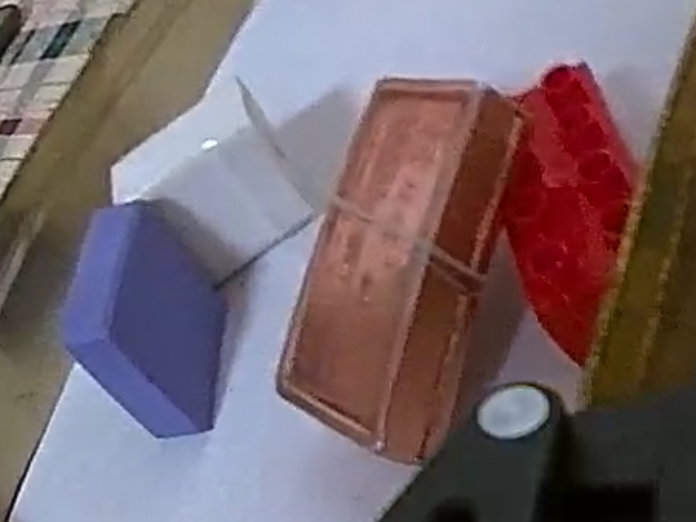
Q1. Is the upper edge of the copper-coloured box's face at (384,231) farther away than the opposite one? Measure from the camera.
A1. yes

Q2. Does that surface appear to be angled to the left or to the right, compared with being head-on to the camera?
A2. to the left

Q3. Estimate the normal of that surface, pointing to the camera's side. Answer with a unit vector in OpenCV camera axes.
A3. (-0.75, -0.36, -0.55)

